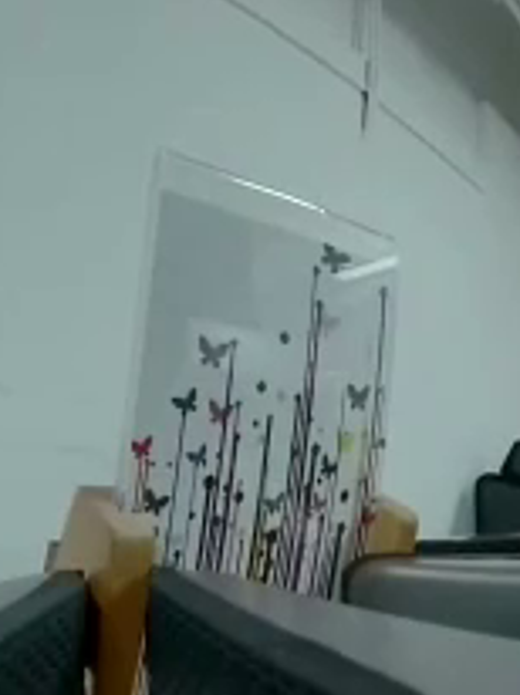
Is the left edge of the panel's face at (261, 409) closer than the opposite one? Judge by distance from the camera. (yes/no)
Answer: Yes
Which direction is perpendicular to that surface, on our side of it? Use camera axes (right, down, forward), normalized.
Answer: (0.66, -0.02, -0.75)
